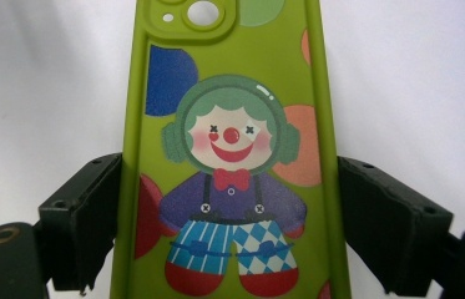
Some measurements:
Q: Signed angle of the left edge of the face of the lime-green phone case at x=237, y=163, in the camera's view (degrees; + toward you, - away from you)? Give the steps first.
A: Normal (right, down, forward): [0.11, -0.26, -0.96]
Result: 7
